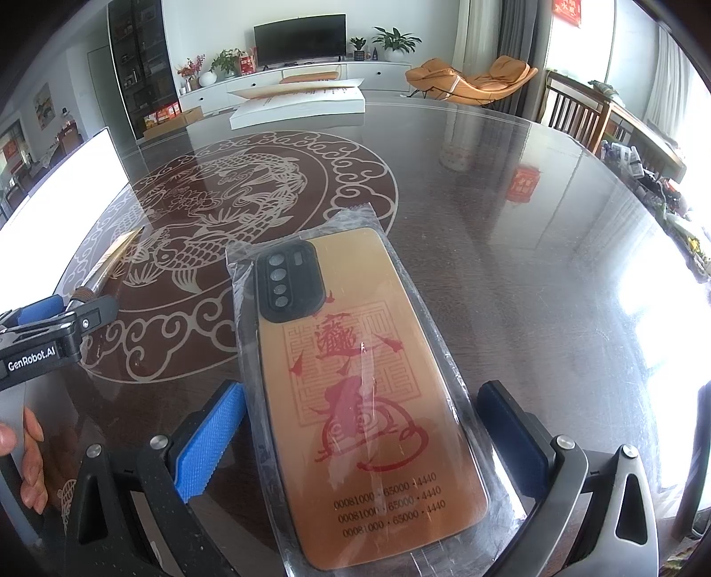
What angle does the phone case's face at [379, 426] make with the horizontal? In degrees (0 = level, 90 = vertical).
2 deg
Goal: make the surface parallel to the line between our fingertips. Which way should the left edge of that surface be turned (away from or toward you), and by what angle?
turn it toward me by 3 deg
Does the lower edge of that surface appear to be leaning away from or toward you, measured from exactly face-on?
toward me
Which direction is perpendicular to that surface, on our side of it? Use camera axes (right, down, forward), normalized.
(-0.05, -0.60, -0.79)
